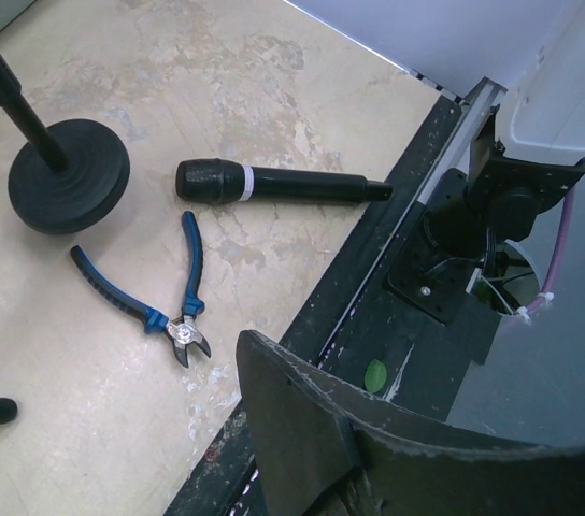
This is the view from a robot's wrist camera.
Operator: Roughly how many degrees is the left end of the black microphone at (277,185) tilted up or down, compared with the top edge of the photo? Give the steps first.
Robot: Ends: left (175,180); right (392,191)
Result: up by 3°
